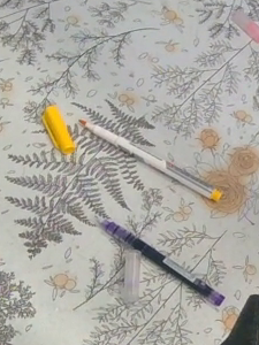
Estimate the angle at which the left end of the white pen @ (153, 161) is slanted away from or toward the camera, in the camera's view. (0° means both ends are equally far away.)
9° away
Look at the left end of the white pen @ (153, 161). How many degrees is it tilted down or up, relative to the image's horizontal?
29° up
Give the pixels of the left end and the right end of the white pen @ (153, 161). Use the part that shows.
(79, 120) and (221, 197)
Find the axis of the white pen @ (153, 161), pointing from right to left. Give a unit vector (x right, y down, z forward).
x=-0.86, y=-0.47, z=0.18
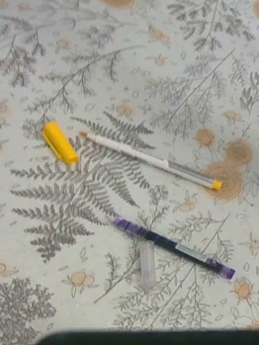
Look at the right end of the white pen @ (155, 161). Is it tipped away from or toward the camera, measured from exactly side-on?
toward
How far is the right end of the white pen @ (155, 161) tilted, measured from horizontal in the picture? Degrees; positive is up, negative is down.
-21
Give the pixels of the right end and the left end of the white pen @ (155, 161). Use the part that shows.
(221, 186) and (80, 132)
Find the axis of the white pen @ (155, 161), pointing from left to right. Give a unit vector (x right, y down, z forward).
x=0.90, y=0.37, z=-0.22
